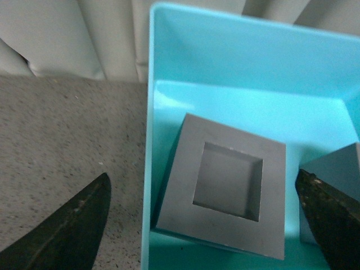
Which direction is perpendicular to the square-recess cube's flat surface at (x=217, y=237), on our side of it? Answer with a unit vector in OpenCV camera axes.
[0.21, -0.44, -0.87]
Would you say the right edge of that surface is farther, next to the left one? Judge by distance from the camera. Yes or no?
Yes.
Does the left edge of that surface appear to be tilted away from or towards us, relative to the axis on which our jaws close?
Towards.
